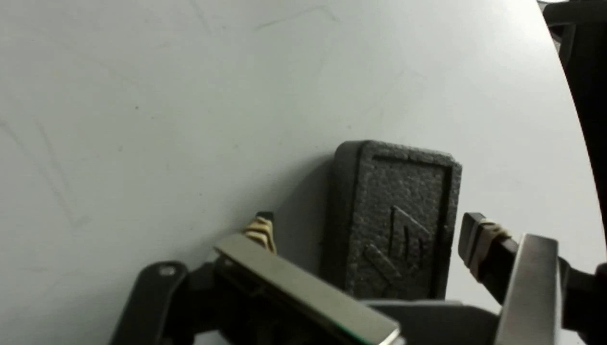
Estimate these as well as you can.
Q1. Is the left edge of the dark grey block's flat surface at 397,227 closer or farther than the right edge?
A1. Closer.

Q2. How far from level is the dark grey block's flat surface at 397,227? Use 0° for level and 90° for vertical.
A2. 1 deg.

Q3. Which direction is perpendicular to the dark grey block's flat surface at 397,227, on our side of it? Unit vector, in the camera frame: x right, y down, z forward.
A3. (0.26, 0.01, -0.97)

